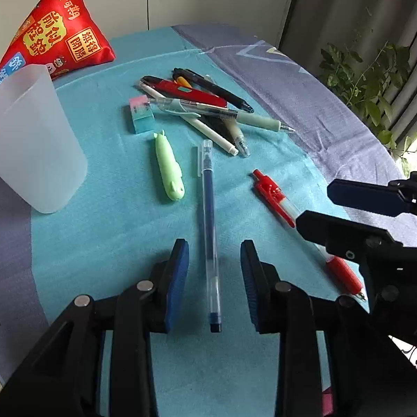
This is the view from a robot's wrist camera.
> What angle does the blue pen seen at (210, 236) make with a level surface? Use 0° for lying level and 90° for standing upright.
0 deg
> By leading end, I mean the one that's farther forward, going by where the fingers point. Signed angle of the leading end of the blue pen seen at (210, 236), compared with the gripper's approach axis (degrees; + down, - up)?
-45
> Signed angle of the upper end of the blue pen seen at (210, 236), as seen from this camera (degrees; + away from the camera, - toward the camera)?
22
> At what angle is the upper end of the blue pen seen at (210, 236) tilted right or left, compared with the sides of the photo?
left by 3 deg
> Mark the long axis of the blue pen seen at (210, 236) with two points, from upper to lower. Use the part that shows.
(205, 139) and (216, 332)
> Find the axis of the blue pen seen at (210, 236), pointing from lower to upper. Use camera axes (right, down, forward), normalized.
[-0.04, -0.90, 0.43]
